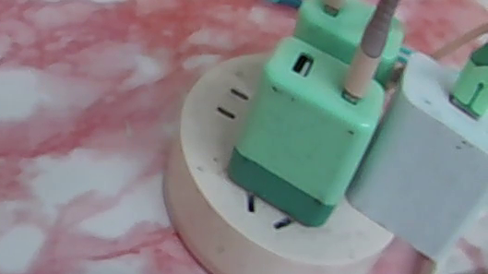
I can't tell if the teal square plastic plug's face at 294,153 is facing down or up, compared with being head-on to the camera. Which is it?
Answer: down
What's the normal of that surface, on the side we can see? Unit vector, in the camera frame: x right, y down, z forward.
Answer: x=-0.34, y=0.55, z=-0.76
